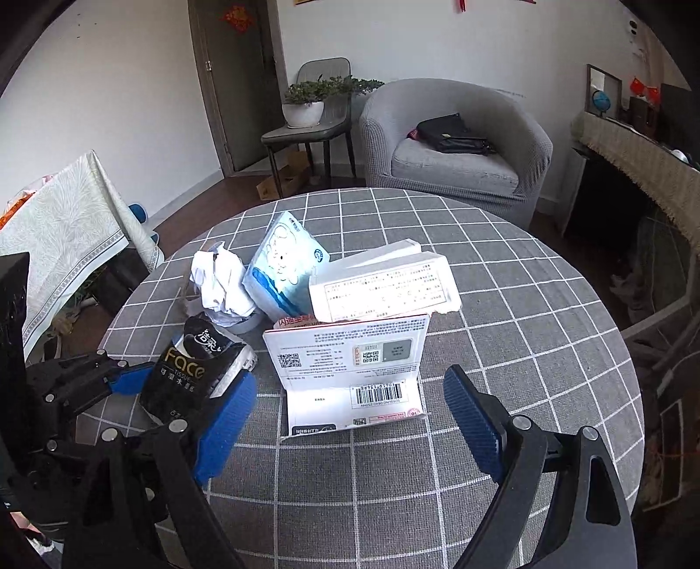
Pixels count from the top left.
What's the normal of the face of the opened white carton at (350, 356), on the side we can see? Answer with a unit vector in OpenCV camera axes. x=0.11, y=0.56, z=-0.82
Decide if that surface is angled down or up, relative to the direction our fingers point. down
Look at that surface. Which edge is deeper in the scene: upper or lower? lower
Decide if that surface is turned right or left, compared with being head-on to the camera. right
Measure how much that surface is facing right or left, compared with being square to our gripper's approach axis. 7° right
